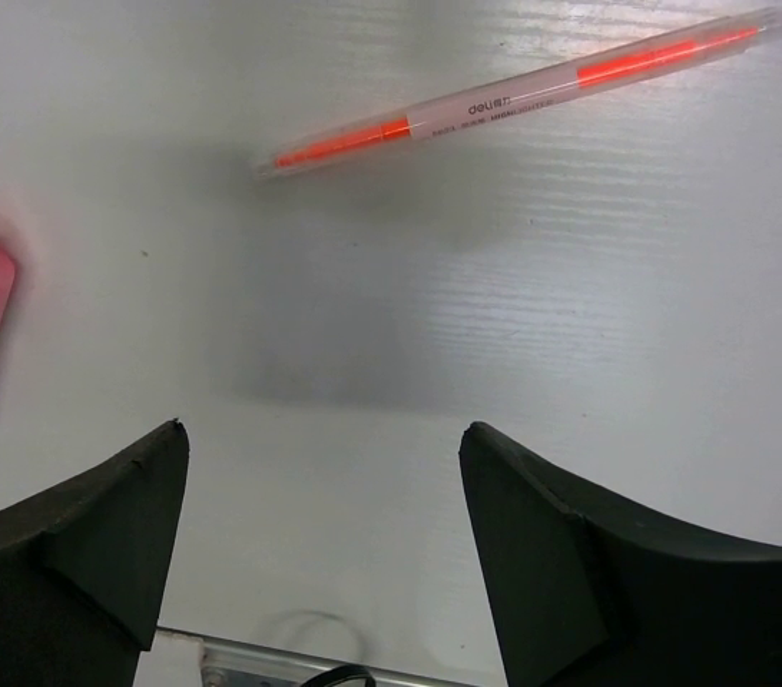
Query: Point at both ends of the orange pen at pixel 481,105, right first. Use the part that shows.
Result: 781,22 and 254,167
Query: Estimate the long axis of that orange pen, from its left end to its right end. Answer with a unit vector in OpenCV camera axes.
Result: (0.97, -0.16, -0.18)
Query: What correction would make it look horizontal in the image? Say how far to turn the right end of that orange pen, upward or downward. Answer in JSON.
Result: {"turn": "down", "degrees": 15}
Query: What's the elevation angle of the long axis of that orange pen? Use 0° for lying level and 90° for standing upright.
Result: 0°
